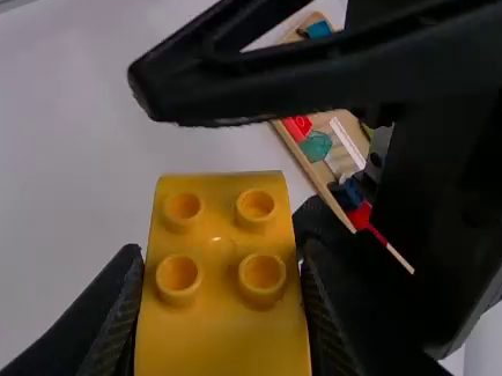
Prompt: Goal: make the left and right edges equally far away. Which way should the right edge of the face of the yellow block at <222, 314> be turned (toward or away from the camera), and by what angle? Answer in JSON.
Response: {"turn": "toward", "degrees": 1}

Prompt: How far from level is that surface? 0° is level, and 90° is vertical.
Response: 43°

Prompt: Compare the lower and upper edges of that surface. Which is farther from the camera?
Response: the upper edge

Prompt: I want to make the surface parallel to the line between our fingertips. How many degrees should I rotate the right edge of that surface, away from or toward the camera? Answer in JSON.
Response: {"turn": "toward", "degrees": 2}

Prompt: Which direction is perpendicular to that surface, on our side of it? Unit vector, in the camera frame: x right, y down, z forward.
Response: x=0.07, y=-0.57, z=-0.82

